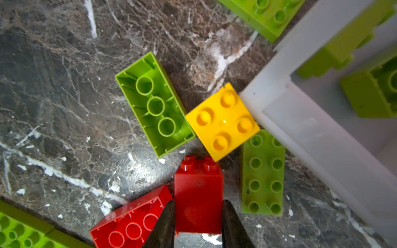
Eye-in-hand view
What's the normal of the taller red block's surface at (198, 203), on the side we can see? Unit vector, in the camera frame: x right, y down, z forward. x=-0.11, y=-0.08, z=-0.99
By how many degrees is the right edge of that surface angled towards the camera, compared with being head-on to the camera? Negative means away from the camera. 7
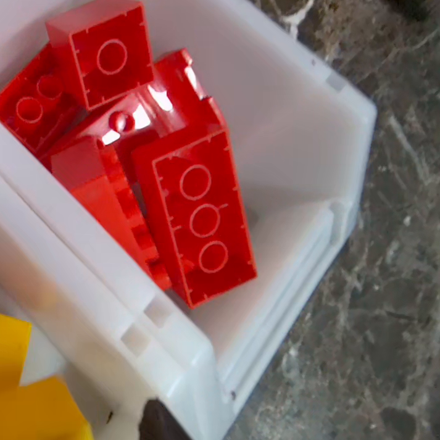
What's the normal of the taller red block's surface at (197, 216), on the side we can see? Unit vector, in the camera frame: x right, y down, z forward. x=0.54, y=0.31, z=-0.78
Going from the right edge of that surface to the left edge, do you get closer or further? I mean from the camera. closer
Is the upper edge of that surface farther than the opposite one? nope
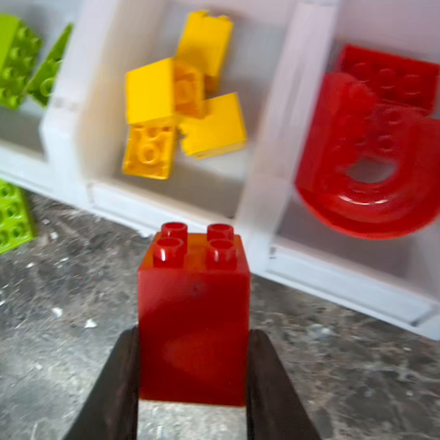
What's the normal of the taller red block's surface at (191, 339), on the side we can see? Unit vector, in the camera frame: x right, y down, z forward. x=0.02, y=0.25, z=-0.97
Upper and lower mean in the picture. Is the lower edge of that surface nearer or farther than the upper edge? farther
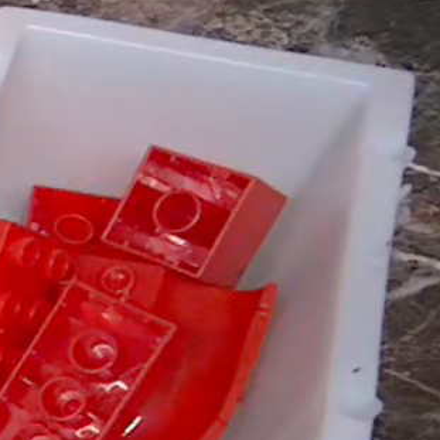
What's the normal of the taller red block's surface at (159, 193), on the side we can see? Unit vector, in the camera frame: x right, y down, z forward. x=-0.23, y=0.03, z=-0.97
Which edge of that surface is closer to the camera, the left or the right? right
